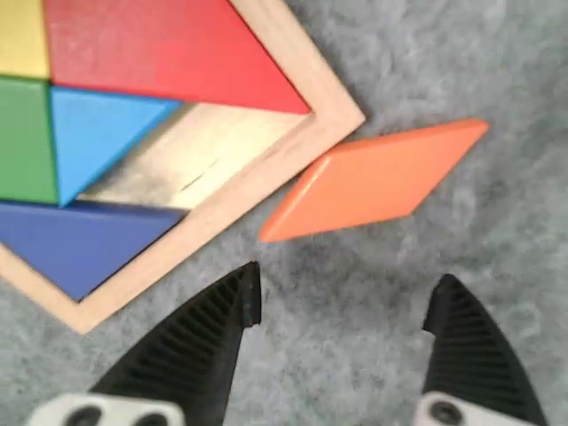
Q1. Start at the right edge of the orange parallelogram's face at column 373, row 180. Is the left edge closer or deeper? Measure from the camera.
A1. Closer.

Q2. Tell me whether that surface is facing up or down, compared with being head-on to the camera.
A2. Down.

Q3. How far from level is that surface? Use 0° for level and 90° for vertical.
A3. 8°.

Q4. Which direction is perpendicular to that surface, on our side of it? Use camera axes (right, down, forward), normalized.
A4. [0.10, 0.51, -0.85]

